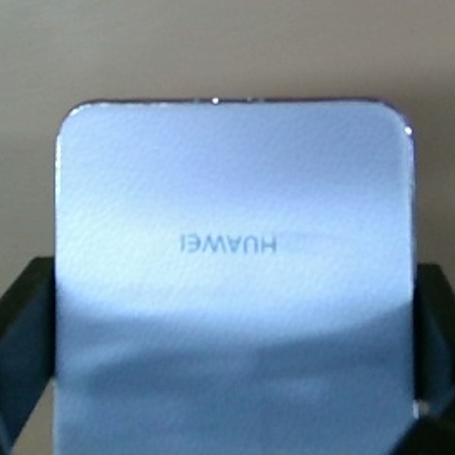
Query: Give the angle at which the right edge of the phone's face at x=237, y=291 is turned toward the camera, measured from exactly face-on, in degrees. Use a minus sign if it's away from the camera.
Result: 5
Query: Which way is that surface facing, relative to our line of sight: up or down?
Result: Down.
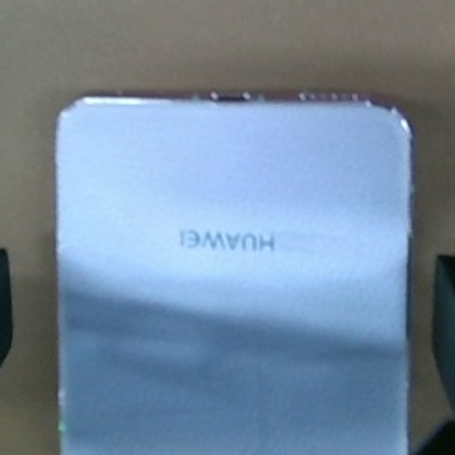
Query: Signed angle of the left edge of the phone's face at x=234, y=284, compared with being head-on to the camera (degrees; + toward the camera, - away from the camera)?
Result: -7
